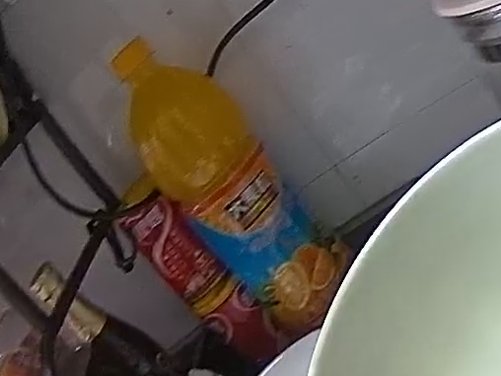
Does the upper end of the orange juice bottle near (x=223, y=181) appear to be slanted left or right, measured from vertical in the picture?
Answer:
Left
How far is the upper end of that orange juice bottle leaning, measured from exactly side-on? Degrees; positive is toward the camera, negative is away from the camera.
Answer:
9
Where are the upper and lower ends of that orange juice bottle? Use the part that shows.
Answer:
(x=127, y=44) and (x=331, y=311)
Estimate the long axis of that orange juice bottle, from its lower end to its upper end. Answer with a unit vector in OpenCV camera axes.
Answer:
[-0.64, -0.75, -0.17]
